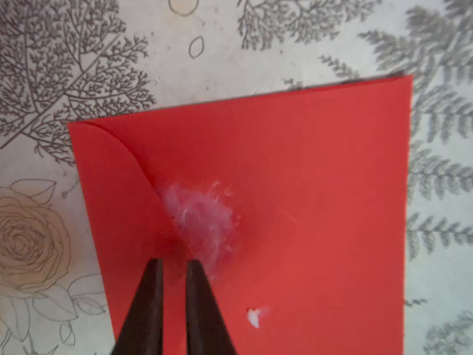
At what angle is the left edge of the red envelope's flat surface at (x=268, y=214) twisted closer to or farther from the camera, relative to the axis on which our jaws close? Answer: 0°
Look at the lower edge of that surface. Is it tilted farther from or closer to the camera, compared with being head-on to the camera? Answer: farther
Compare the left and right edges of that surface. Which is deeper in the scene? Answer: right
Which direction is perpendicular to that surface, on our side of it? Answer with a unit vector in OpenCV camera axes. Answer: (0.17, 0.44, -0.88)
